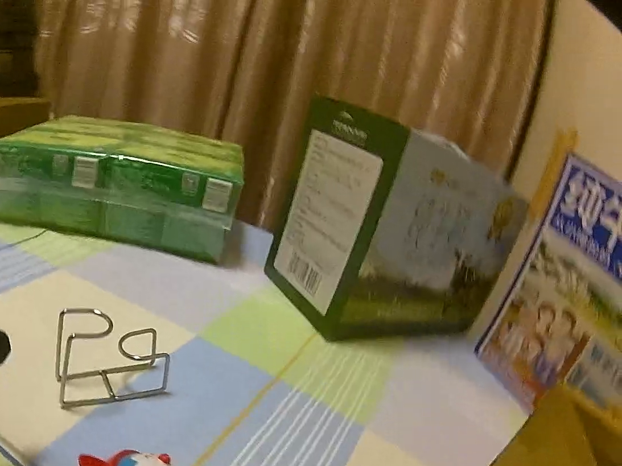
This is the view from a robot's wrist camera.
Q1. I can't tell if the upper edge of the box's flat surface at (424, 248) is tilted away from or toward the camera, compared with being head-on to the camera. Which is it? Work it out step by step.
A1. Normal (right, down, forward): (0.56, 0.42, -0.72)
Result: toward the camera

